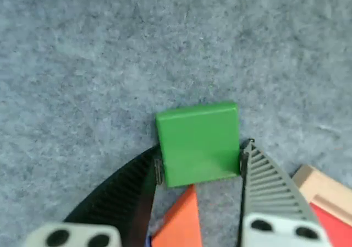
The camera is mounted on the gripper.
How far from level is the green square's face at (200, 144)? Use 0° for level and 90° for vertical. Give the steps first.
Normal (right, down, forward): (0.06, 0.36, -0.93)
Up: (0.04, 0.29, -0.96)
Result: 4 degrees
